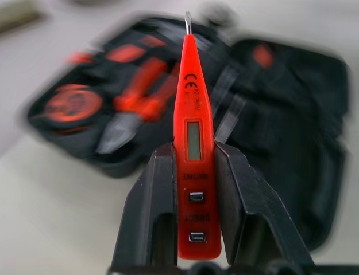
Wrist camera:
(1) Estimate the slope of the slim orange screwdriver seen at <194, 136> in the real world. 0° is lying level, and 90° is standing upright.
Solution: 15 degrees
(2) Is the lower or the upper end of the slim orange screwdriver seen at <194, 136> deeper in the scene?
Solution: The upper end
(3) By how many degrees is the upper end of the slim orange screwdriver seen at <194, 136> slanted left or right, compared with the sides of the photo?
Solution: Left by 3 degrees
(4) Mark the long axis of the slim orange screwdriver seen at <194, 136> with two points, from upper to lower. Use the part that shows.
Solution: <187, 12> and <200, 259>
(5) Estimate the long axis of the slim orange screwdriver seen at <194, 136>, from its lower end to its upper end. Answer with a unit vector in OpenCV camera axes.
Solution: x=-0.03, y=-0.93, z=0.38
